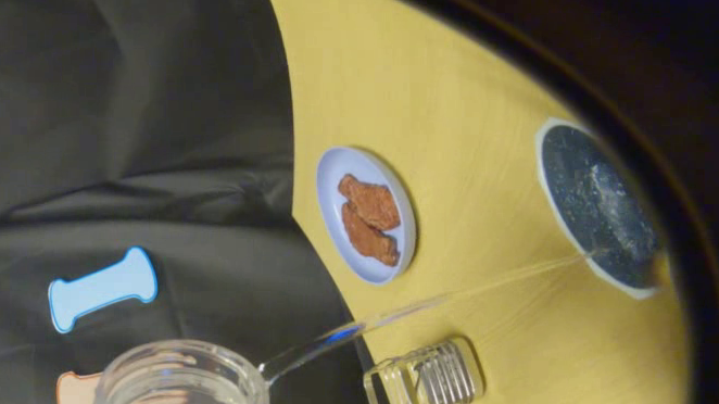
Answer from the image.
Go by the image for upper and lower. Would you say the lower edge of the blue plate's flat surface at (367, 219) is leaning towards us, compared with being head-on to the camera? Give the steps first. Normal (right, down, forward): [-0.87, 0.12, -0.48]
Result: no
